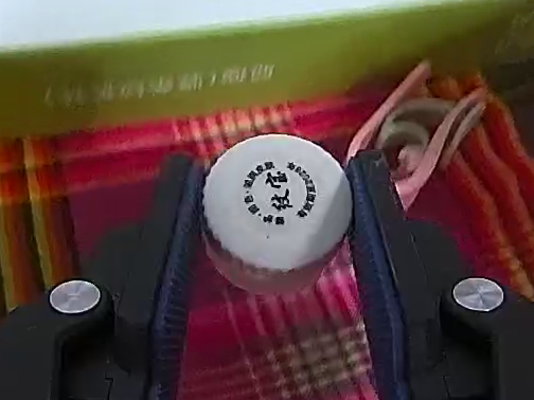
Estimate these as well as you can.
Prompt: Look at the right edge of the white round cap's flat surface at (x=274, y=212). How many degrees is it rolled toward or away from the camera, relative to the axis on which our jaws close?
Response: 3 degrees away.

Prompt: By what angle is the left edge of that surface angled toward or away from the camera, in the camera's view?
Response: 5 degrees toward.

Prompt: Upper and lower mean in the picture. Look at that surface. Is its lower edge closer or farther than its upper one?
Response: Closer.

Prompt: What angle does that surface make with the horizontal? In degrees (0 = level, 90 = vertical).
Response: 7 degrees.

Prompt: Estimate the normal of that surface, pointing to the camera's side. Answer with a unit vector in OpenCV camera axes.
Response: [0.07, -0.35, -0.93]

